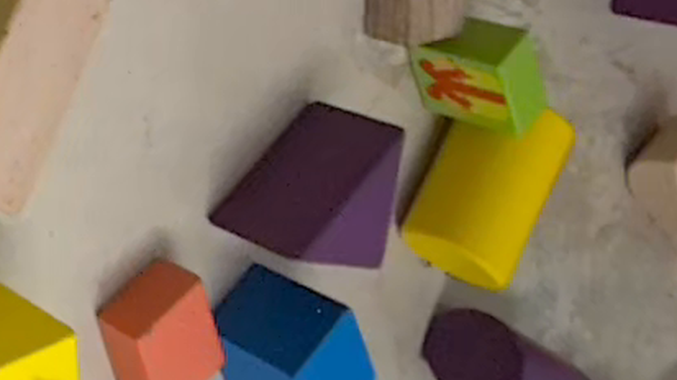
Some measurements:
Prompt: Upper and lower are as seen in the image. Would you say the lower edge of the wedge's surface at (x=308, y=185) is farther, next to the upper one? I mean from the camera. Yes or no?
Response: no

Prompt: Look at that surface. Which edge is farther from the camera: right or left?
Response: left

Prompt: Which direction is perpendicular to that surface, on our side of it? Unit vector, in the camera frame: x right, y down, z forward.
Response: x=-0.11, y=-0.64, z=-0.76

